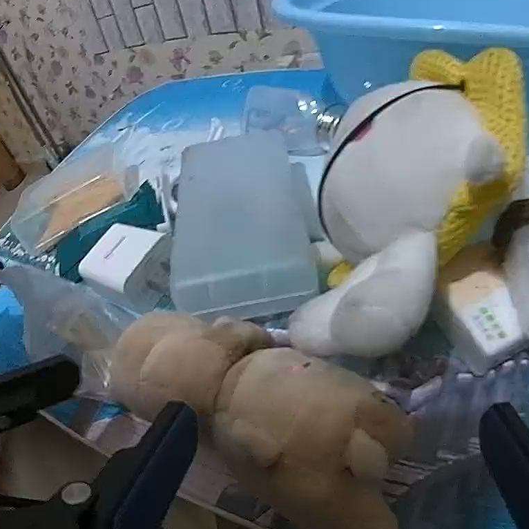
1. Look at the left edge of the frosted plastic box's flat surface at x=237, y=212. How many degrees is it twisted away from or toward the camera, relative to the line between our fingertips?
3° away
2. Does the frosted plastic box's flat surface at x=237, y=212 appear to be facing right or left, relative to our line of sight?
left
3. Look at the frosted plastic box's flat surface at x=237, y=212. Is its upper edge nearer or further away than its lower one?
further away
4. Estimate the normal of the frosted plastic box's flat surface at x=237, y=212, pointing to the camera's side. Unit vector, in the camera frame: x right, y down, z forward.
(-0.18, -0.65, -0.74)
